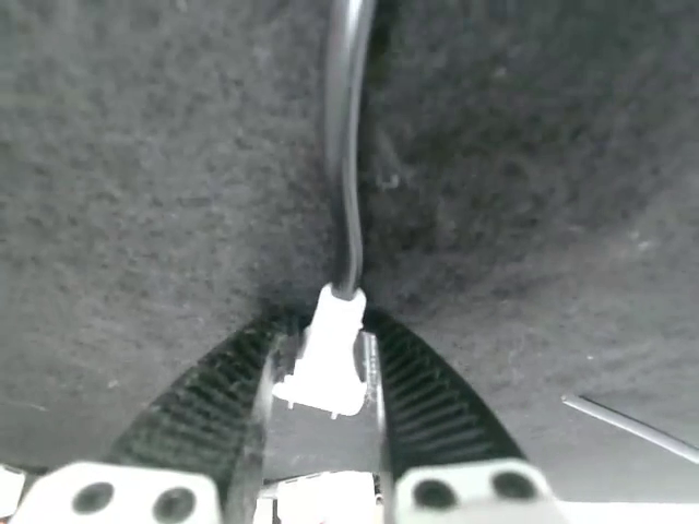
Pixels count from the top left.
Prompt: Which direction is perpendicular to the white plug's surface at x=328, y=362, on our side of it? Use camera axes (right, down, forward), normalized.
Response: x=0.05, y=0.58, z=-0.82

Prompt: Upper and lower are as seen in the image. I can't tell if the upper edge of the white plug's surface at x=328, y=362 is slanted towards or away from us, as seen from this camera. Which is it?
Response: towards

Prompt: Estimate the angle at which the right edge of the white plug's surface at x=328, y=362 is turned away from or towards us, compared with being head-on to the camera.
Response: away by 1°

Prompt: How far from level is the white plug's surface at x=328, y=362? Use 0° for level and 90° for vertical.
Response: 20°

